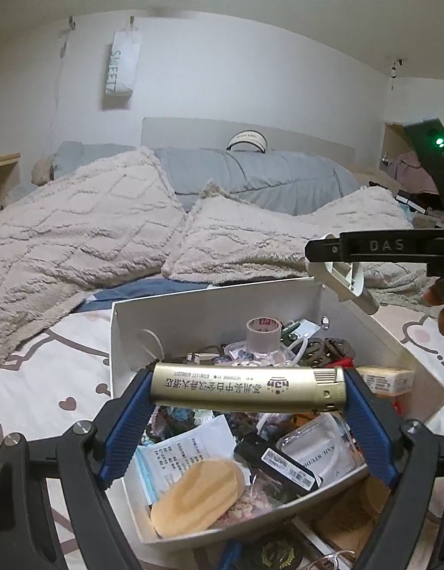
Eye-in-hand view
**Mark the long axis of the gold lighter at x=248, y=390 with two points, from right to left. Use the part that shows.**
x=345, y=387 and x=151, y=384

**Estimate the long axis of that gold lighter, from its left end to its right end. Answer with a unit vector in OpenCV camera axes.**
(0.99, 0.00, -0.14)

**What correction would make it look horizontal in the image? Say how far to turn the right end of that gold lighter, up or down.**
Turn it 1 degree up.

